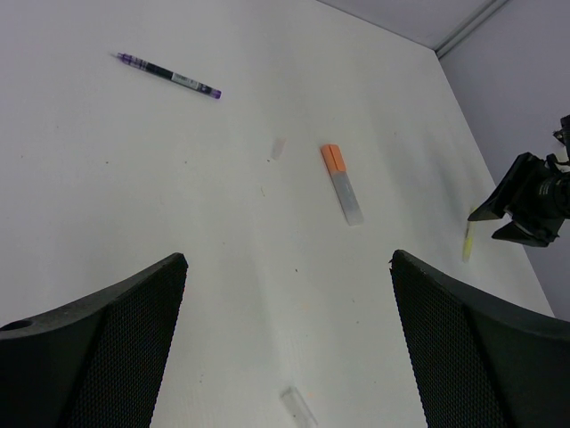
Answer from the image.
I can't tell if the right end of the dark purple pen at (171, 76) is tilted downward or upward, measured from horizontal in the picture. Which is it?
Down
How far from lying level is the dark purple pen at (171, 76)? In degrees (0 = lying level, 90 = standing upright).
1°
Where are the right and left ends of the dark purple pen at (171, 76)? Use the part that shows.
(221, 95) and (116, 54)
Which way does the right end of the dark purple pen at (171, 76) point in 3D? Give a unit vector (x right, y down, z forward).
x=0.87, y=0.22, z=0.44
